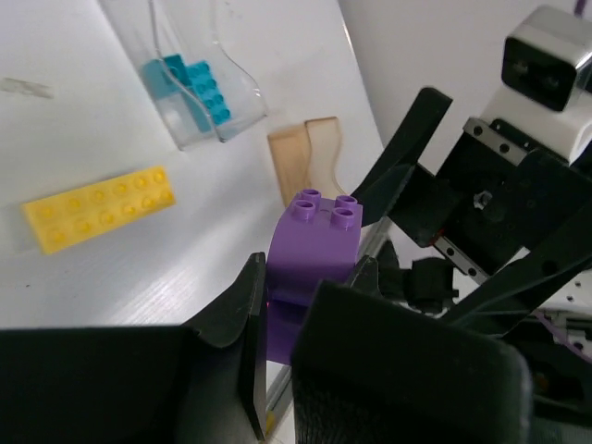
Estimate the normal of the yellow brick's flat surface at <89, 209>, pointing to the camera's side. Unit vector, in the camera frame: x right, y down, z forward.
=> x=0.79, y=-0.07, z=-0.60
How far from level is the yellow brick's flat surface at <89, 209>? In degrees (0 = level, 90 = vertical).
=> 0 degrees
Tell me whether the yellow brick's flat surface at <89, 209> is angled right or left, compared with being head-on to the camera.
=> Right
